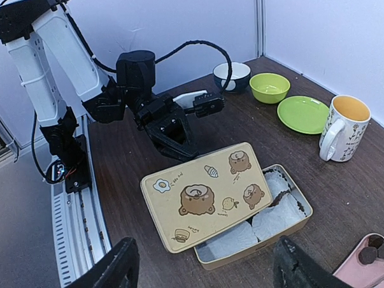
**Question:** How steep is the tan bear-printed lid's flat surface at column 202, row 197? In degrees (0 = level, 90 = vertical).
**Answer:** 38°

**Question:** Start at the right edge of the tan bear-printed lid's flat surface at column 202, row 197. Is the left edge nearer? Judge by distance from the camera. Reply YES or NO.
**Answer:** YES

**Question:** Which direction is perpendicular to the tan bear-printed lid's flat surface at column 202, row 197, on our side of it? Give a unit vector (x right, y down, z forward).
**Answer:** [0.23, -0.22, -0.95]

